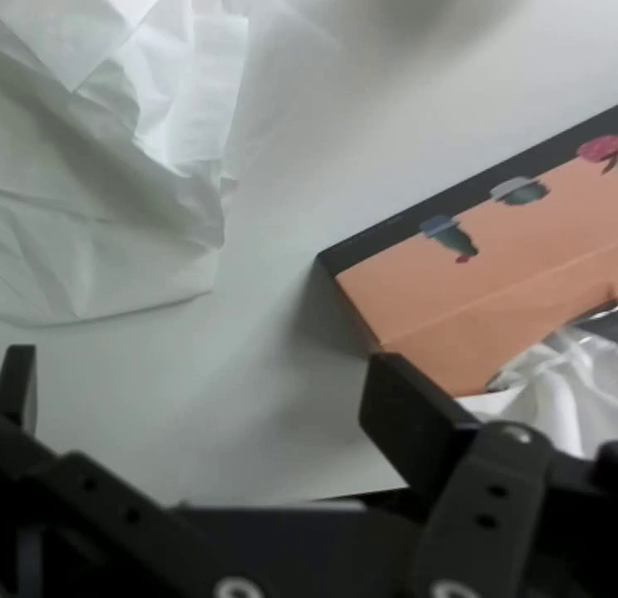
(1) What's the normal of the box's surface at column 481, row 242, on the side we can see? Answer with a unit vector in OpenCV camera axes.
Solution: x=-0.37, y=-0.76, z=-0.54
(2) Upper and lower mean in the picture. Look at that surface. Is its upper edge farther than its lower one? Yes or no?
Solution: yes
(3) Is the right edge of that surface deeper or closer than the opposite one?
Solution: closer
